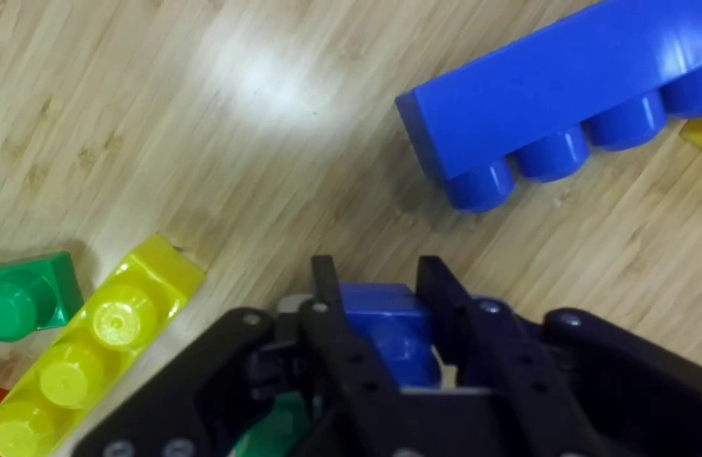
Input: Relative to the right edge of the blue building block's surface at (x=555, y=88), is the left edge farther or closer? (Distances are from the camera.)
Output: closer
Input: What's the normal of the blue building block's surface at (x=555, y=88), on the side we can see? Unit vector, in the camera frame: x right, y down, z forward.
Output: (0.13, 0.18, -0.98)
